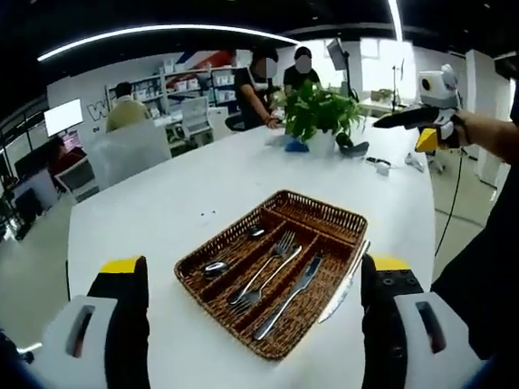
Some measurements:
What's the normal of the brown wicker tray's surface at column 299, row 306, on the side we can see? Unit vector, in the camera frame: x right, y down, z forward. [-0.07, -0.83, -0.55]
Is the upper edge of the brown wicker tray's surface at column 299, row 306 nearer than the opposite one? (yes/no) no
